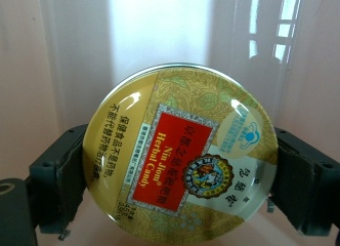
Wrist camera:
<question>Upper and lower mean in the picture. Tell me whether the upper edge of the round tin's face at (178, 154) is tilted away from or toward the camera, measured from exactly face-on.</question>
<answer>toward the camera</answer>
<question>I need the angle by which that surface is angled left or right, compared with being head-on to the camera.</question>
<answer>5° right</answer>
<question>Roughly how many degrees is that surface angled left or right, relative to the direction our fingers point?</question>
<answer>2° left</answer>
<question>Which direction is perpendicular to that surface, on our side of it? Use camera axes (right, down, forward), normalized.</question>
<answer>x=0.04, y=0.27, z=-0.96</answer>
